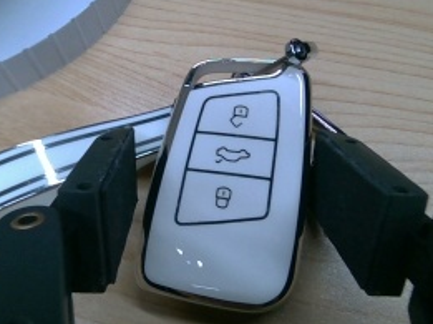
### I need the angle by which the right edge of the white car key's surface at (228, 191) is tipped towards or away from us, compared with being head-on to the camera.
0 deg

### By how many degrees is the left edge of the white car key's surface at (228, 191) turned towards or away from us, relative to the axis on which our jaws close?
6 deg away

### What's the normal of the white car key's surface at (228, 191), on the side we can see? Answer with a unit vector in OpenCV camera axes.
(-0.03, -0.19, -0.98)

